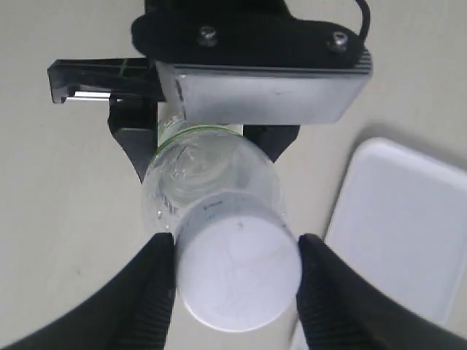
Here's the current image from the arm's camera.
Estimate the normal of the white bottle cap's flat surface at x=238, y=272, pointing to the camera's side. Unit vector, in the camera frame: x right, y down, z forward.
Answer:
x=0.10, y=0.18, z=-0.98
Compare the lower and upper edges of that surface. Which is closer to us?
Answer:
upper
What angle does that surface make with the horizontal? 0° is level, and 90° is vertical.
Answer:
11°
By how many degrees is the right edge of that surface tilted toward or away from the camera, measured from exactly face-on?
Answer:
away by 7°
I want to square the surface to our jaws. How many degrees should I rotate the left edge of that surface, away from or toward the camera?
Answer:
turn it away from the camera by 5°
